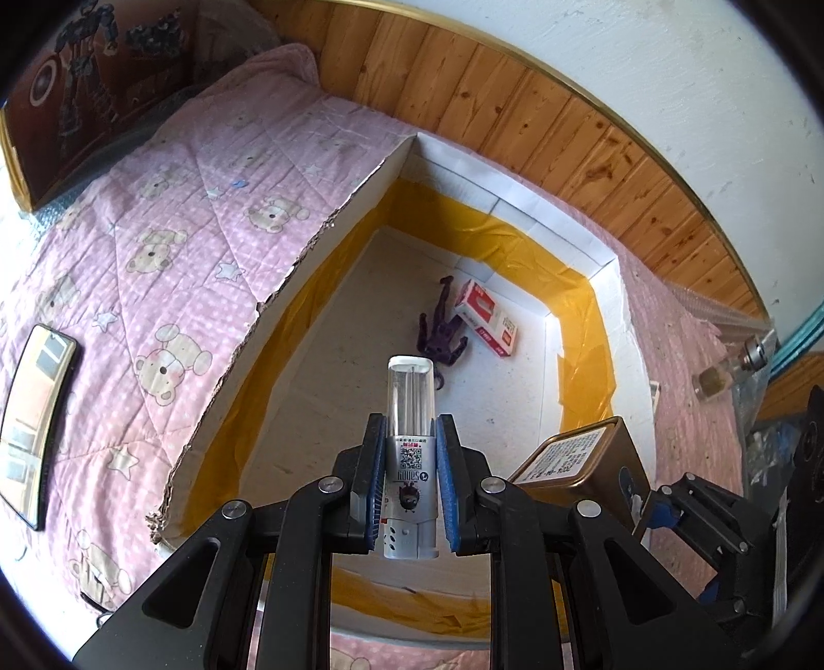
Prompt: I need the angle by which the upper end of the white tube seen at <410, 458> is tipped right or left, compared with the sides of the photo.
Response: Right by 2°

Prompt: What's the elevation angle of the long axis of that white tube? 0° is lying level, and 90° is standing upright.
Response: 3°

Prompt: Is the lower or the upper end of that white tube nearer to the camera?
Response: Lower

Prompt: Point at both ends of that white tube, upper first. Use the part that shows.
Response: <413, 356> and <407, 559>

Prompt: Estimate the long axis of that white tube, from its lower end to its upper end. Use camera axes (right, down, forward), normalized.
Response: x=0.02, y=-0.83, z=0.56

